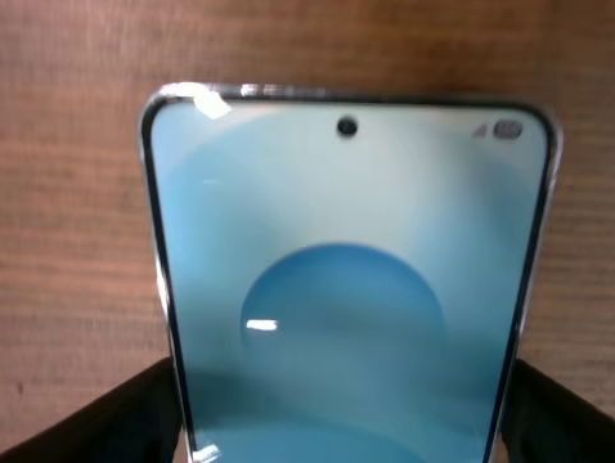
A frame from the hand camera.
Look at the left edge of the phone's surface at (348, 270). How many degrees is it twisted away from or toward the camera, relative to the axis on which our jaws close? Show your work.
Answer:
Normal (right, down, forward): (-0.08, 0.34, -0.94)
Line between the fingertips: (1.00, 0.01, -0.10)
Result: Toward by 1°
